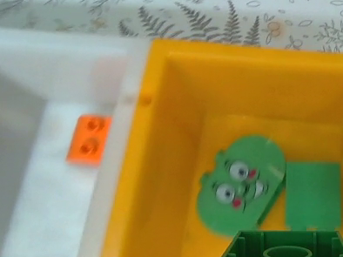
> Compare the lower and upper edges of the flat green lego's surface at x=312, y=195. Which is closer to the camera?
lower
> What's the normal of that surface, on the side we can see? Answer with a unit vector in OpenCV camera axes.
[-0.35, -0.34, -0.88]
